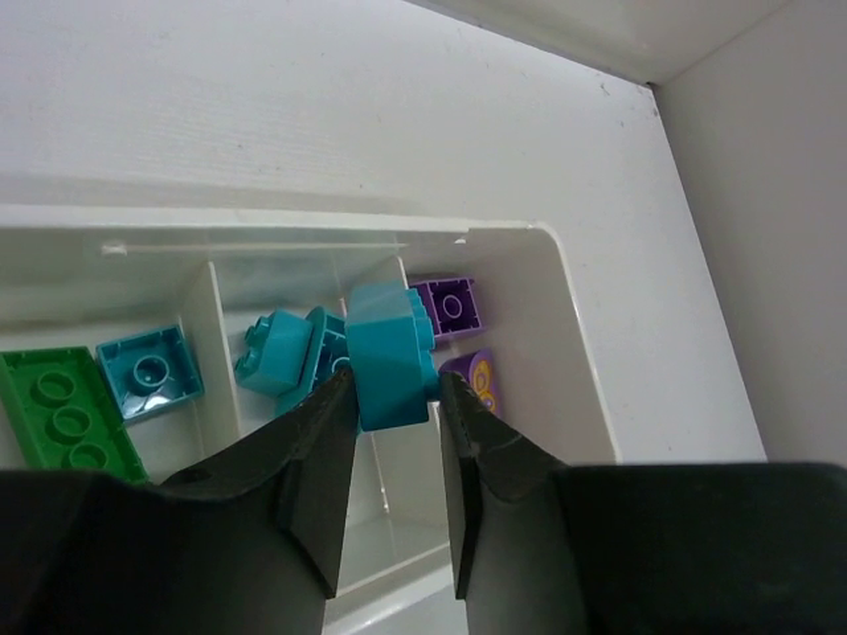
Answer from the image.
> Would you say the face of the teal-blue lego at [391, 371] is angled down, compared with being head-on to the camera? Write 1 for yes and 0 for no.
1
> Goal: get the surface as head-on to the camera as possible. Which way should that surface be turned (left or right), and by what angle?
turn it right by 7°
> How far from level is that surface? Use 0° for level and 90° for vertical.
44°
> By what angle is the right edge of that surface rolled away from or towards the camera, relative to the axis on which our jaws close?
towards by 3°
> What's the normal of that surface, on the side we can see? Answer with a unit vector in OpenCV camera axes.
(-0.05, 0.09, -0.99)
